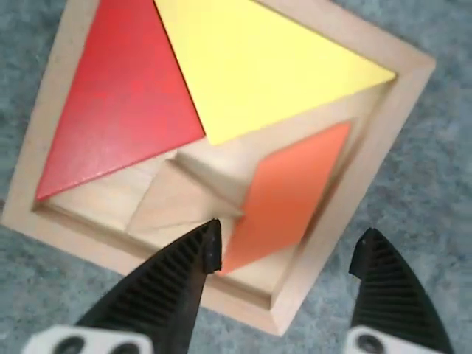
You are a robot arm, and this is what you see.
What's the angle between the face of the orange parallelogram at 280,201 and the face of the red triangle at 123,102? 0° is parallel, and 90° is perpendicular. 2°
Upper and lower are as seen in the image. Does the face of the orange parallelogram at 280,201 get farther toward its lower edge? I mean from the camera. Yes
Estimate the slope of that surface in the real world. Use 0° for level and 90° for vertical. 2°
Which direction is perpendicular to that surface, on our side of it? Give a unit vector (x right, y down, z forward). (-0.02, 0.25, -0.97)
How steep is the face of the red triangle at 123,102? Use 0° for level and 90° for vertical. 1°
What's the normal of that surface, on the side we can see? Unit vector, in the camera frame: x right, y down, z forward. (-0.02, 0.22, -0.98)
